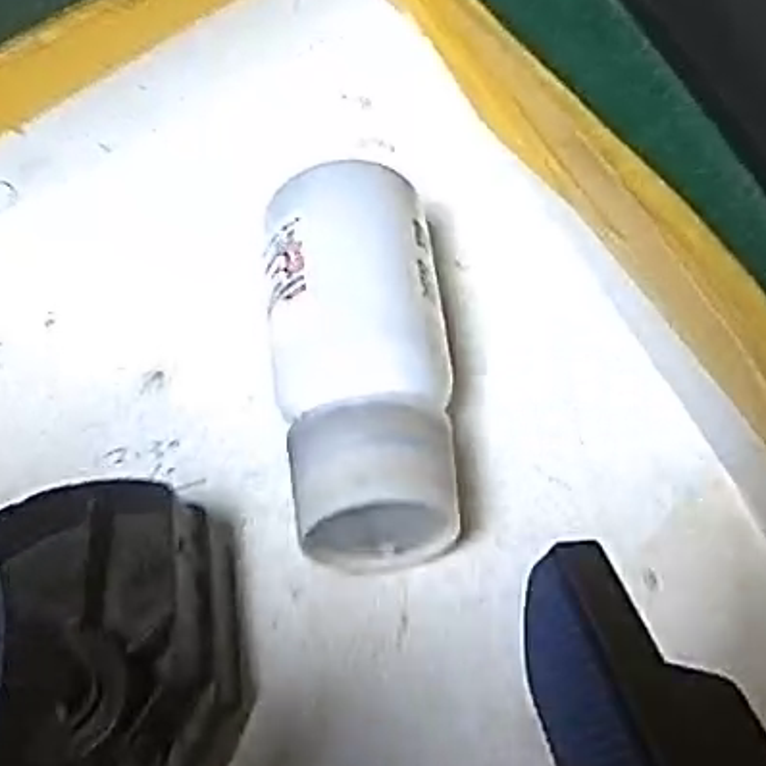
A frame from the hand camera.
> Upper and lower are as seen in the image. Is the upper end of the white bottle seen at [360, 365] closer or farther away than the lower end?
Farther away.
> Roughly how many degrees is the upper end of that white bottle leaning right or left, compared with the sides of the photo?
Left by 6°.
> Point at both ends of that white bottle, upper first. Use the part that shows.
[337, 160] and [381, 570]
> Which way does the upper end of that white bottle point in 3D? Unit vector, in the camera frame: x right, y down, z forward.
x=-0.10, y=-0.84, z=0.53
